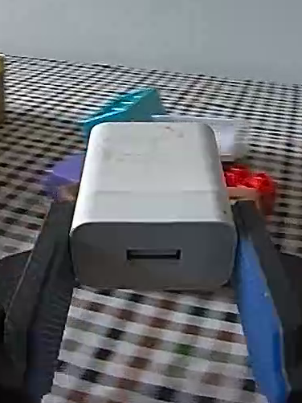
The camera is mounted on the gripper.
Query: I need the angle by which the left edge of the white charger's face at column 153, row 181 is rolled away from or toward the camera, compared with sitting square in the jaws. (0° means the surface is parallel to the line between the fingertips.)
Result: 0 deg
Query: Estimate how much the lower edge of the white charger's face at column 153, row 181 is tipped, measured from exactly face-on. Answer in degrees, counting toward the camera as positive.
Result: 52
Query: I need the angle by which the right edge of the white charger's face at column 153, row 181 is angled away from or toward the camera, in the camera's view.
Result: 1 deg away from the camera
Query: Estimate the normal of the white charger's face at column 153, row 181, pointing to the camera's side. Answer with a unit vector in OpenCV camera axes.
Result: [0.01, -0.76, -0.64]
